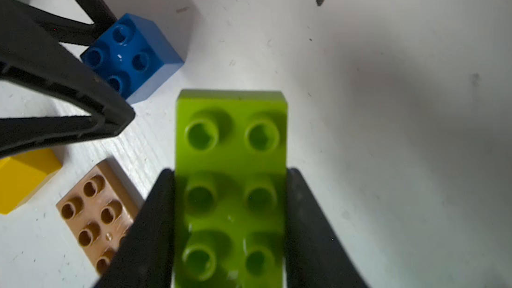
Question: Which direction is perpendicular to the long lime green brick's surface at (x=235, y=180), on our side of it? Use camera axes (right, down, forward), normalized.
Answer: [0.10, 0.36, -0.93]

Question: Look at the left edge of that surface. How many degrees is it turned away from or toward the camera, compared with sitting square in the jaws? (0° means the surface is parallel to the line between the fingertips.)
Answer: 1° toward

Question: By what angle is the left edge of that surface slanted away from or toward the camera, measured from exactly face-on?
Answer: 3° toward

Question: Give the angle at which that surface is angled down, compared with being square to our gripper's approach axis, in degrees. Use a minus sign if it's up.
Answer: -28

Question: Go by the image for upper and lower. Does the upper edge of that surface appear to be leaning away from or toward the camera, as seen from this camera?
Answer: toward

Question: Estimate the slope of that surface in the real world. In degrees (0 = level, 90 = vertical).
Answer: 11°

